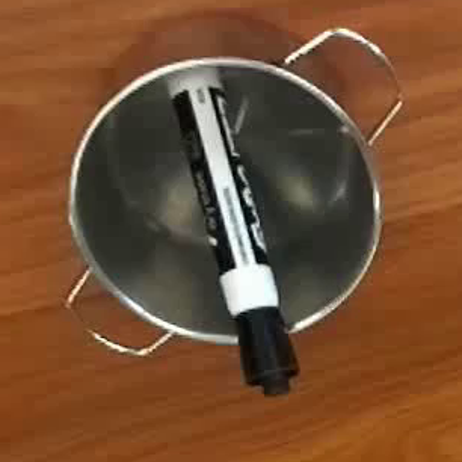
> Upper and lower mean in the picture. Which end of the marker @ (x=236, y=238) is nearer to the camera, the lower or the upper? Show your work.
Ends: upper (x=192, y=69); lower (x=277, y=395)
Axis, lower to upper (right, down, forward): x=-0.20, y=-0.92, z=0.35
Result: Lower
